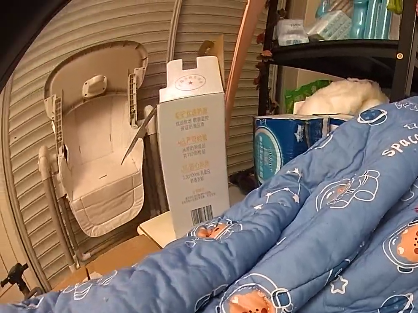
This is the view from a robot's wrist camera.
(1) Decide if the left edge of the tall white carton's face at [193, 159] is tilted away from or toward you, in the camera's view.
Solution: toward
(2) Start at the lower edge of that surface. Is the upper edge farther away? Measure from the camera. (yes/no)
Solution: no
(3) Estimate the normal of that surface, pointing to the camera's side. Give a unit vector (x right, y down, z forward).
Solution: (0.20, 0.15, -0.97)
